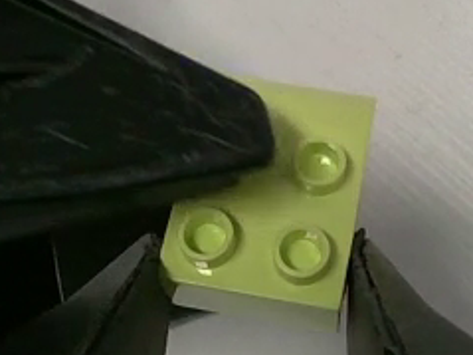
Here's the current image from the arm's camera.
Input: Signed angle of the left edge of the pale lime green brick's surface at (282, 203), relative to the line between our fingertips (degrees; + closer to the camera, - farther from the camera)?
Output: 2
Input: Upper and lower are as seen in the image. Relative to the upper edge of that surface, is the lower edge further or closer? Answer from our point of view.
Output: closer
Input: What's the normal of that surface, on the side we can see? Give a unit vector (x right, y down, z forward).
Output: x=-0.02, y=-0.39, z=-0.92
